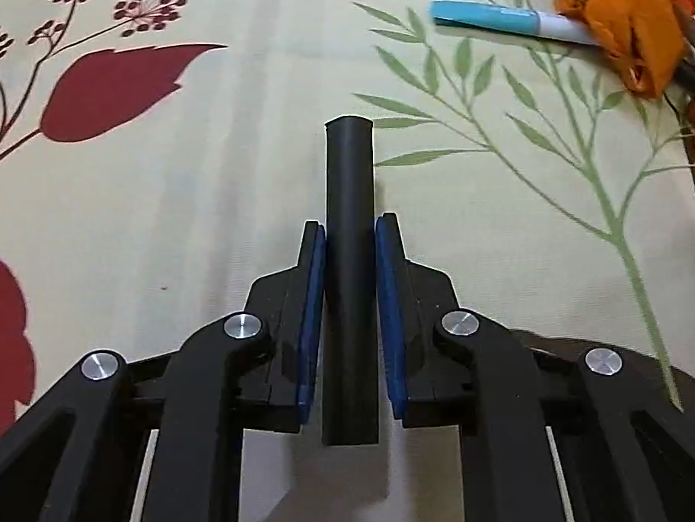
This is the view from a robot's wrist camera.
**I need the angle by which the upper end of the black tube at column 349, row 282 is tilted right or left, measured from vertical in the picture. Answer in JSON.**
{"direction": "none", "degrees": 0}

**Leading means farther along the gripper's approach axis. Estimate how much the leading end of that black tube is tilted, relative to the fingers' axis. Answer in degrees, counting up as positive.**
38

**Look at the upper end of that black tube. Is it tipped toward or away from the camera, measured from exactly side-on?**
Away

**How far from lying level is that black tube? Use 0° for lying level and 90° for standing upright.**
4°

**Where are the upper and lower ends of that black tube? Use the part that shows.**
column 348, row 116 and column 349, row 445

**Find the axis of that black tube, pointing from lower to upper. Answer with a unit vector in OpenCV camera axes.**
(0.00, -0.94, 0.33)

